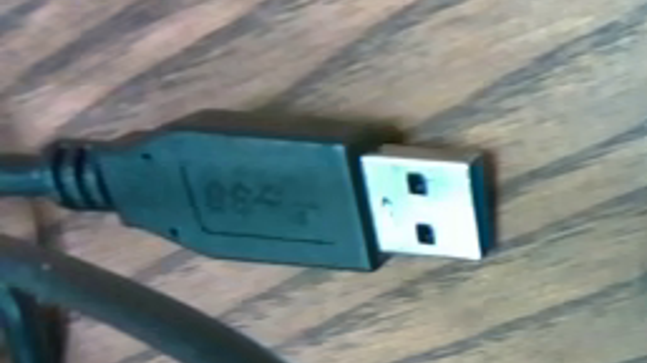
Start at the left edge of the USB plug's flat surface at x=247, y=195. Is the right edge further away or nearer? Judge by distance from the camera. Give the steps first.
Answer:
Normal (right, down, forward): [-0.65, 0.23, -0.73]
Result: nearer
